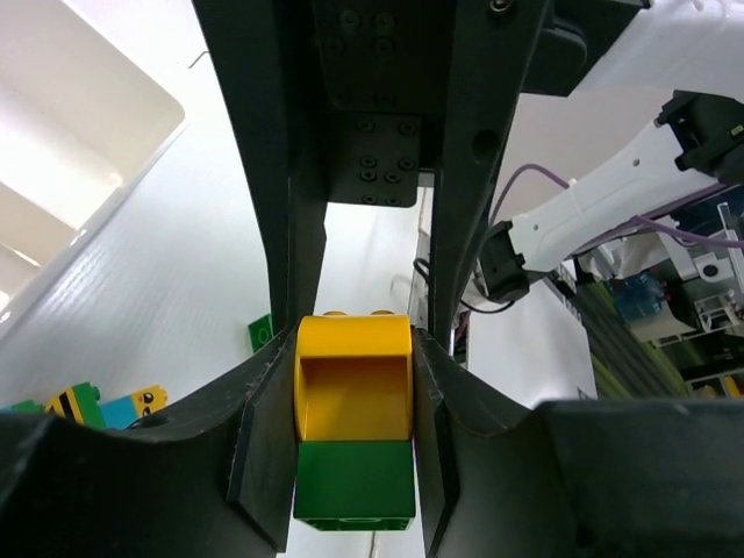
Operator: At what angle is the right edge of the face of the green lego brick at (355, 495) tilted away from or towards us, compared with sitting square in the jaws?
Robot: 3 degrees towards
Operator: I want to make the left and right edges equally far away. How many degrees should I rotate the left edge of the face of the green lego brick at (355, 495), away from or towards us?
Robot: turn it 6 degrees towards us
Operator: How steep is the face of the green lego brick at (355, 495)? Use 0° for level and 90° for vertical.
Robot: 53 degrees
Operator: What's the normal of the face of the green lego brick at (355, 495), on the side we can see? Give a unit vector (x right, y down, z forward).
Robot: [-0.07, -0.22, -0.97]
